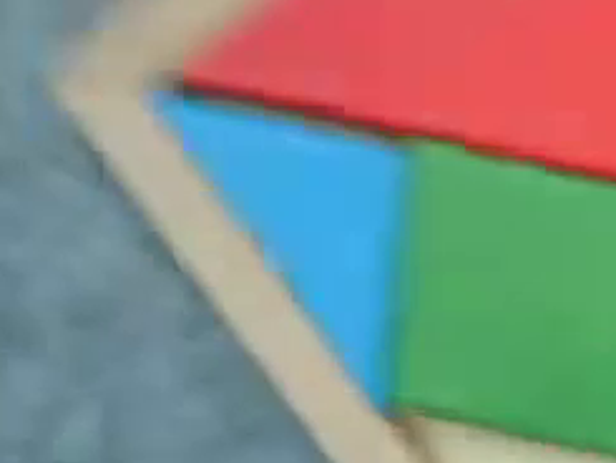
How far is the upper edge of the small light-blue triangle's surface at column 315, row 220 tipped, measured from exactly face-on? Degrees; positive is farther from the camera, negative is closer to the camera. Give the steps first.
Normal (right, down, forward): x=-0.43, y=0.01, z=-0.90
Result: 0
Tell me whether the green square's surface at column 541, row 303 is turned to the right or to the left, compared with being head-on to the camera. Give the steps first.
Normal (right, down, forward): x=-0.43, y=0.00, z=-0.90
Result: To the left
